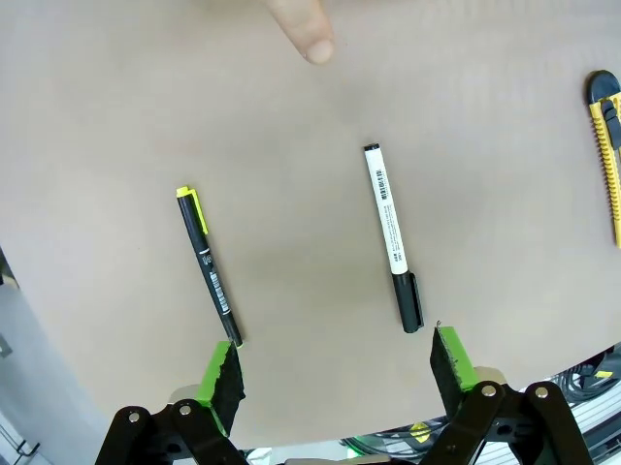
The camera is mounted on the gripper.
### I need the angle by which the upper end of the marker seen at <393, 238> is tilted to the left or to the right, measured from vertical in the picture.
Left by 13 deg

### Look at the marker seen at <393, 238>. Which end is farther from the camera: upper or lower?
Lower

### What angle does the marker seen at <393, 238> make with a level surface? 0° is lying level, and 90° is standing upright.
2 deg

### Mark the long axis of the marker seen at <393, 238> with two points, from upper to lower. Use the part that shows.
<369, 145> and <413, 332>

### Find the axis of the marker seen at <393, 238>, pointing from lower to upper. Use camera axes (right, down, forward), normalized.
(-0.28, -0.93, -0.25)

